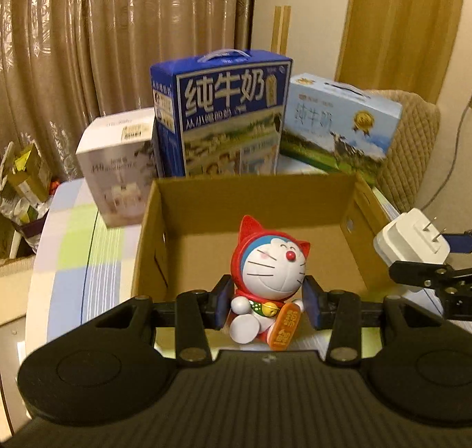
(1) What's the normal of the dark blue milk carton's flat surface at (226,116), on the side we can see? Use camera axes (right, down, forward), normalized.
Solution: x=0.60, y=0.58, z=-0.55
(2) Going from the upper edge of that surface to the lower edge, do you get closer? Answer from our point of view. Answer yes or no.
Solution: No
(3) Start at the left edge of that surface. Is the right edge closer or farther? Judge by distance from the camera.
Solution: Farther
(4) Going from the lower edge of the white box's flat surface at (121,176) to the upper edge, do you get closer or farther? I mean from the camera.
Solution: Closer
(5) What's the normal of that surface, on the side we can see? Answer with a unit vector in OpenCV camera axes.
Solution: x=0.20, y=0.72, z=-0.67
